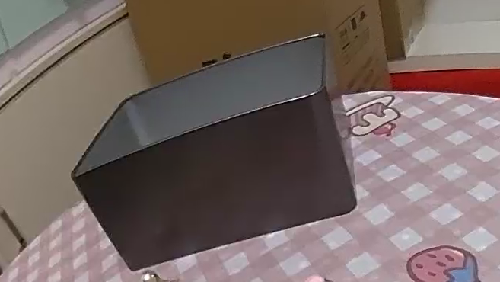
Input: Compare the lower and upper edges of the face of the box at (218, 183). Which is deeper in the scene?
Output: The lower edge
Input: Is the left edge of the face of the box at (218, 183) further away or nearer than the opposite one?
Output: Further away
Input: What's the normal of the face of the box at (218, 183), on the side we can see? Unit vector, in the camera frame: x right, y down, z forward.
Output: [-0.11, 0.49, -0.87]
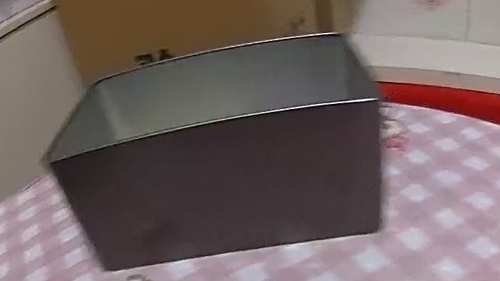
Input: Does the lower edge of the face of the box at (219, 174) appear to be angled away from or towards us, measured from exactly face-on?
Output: Away
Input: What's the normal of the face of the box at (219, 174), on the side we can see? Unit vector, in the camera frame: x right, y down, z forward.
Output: [0.02, 0.49, -0.87]
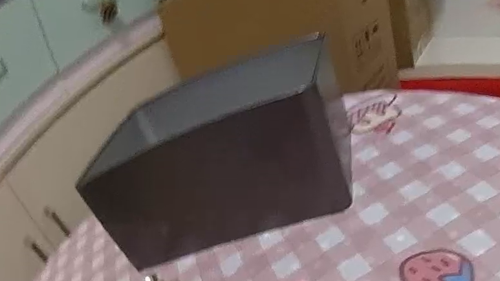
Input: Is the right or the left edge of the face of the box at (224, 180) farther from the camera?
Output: The left edge
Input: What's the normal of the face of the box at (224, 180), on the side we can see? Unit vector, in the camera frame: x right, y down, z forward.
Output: [-0.17, 0.49, -0.85]
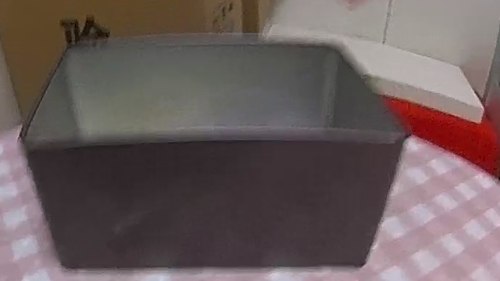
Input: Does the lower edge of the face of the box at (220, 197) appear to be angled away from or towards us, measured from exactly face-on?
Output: Away
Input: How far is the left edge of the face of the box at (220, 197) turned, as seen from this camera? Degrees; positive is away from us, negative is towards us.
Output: -5
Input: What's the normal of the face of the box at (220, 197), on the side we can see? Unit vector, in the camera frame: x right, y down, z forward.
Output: [0.13, 0.54, -0.83]
